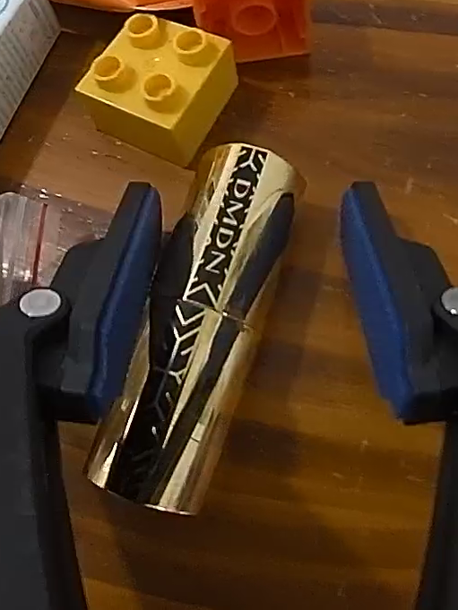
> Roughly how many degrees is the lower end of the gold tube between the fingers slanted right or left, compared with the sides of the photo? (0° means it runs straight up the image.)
19 degrees left
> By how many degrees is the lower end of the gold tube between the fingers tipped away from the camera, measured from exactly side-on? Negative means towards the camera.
-10
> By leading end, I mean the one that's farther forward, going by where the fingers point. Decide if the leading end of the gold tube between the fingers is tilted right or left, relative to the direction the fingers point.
right
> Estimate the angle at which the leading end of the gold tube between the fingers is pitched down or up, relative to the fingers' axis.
37 degrees up
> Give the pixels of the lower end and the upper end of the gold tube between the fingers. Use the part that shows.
[139, 503] and [260, 148]
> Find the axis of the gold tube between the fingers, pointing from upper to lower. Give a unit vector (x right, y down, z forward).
x=-0.29, y=0.93, z=-0.21
